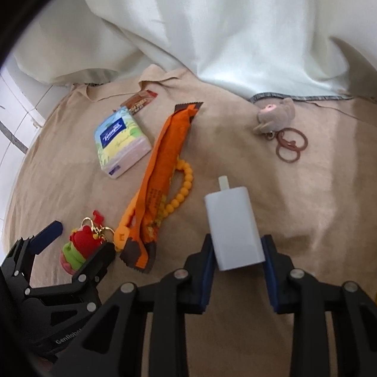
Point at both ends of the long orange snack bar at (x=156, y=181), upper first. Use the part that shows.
(x=190, y=97) and (x=135, y=269)
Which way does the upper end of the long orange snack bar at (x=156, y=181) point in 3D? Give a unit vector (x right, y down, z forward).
[0.24, -0.91, 0.34]
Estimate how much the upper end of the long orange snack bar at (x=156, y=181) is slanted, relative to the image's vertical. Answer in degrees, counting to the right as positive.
18
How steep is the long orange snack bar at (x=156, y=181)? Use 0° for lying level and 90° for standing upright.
1°
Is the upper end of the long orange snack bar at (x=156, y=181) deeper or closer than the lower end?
deeper
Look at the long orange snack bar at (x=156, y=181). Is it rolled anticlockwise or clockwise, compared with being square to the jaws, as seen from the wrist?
clockwise
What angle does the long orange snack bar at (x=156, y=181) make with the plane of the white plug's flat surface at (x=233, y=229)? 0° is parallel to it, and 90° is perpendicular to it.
2°
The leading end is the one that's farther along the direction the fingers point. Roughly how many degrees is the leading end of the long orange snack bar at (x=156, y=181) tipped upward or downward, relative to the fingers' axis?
upward by 53°
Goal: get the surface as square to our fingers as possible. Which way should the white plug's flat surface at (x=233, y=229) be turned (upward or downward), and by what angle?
turn it downward by 39°
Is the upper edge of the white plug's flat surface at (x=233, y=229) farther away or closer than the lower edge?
farther away
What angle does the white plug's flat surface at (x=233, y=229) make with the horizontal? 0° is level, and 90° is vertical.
4°
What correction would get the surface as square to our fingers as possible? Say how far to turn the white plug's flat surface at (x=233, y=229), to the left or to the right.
turn it to the right by 2°
